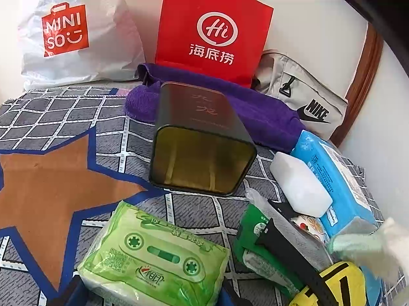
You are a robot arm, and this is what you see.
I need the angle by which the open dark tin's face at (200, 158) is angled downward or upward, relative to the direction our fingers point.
Down by 43°
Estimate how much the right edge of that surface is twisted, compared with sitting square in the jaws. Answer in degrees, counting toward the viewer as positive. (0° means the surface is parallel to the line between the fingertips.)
5
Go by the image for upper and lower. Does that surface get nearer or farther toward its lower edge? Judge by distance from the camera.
Farther
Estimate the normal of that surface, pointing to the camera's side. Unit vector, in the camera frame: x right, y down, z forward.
(0.11, 0.60, -0.80)
